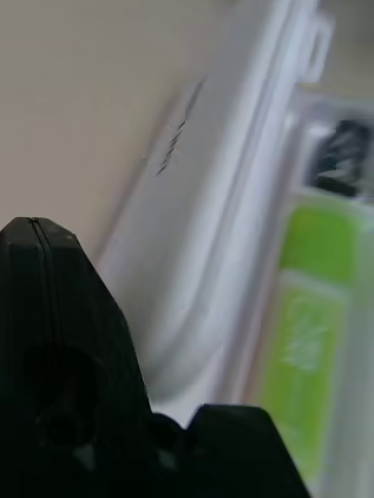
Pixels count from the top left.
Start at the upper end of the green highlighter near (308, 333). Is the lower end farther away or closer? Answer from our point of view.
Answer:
Closer
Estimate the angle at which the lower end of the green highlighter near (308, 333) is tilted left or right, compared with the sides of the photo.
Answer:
8 degrees left
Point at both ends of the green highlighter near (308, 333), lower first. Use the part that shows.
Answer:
(289, 479) and (326, 197)
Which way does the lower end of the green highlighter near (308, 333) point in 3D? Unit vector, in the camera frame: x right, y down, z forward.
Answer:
[-0.24, 0.79, -0.57]
